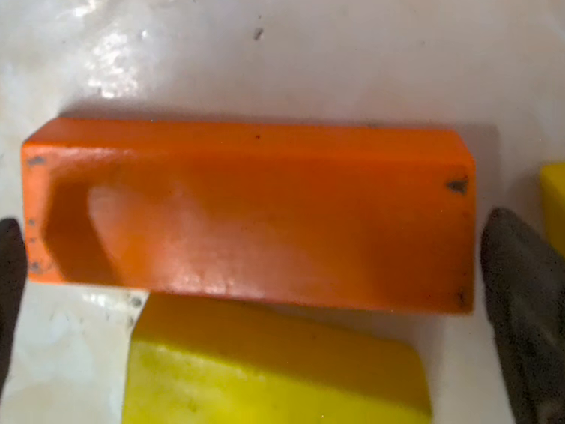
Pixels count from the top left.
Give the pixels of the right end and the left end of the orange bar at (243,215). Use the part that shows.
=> (482,236) and (12,194)
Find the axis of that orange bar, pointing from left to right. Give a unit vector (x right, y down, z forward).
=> [1.00, 0.06, -0.03]
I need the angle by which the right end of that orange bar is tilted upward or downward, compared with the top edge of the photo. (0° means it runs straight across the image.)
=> 5 degrees down
